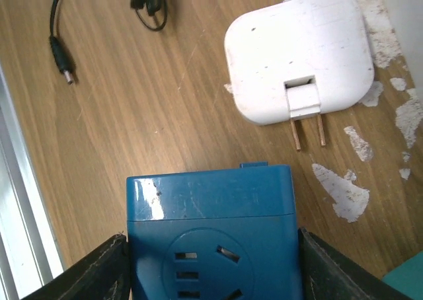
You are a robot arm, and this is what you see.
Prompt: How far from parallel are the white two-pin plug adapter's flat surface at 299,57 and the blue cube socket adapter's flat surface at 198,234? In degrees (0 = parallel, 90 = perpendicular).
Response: 8°

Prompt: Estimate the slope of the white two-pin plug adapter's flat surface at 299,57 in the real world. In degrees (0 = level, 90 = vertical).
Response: 3°

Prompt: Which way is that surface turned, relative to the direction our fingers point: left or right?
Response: left

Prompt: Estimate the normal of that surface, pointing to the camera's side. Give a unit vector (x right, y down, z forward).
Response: (-0.21, -0.03, -0.98)

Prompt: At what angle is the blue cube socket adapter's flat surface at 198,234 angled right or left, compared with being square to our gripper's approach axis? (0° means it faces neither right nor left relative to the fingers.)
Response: left by 9°

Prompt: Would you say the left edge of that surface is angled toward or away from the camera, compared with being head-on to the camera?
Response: away from the camera

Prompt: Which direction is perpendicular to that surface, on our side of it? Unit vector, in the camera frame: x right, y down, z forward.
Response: (-0.13, -0.16, -0.98)

